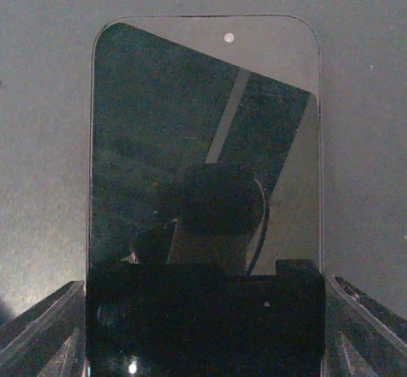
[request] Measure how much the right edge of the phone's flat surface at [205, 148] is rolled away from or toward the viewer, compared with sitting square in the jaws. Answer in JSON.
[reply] {"direction": "away", "degrees": 3}
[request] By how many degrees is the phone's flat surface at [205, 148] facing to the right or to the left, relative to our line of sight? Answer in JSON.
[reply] {"direction": "right", "degrees": 3}
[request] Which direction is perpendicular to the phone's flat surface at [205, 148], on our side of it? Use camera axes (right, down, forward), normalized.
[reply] x=0.05, y=0.01, z=-1.00
